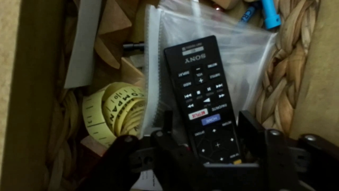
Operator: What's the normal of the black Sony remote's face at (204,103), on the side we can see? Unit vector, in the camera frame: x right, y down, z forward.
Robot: [0.19, 0.06, -0.98]
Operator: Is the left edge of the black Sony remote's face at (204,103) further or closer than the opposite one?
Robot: closer
